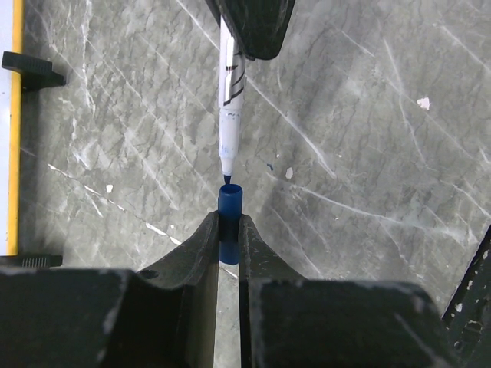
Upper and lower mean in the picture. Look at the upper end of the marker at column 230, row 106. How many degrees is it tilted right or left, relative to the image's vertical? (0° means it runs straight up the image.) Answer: 2° right
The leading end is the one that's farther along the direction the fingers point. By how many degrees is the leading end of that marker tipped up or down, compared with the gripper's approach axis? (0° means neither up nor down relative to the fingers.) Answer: 64° up
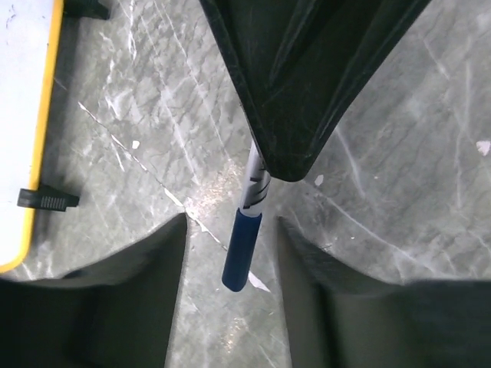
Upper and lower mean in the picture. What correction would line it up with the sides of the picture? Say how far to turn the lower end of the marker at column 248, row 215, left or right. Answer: turn it 12° right
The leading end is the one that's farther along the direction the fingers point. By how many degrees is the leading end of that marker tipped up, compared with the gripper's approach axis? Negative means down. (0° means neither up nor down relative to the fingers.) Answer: 67
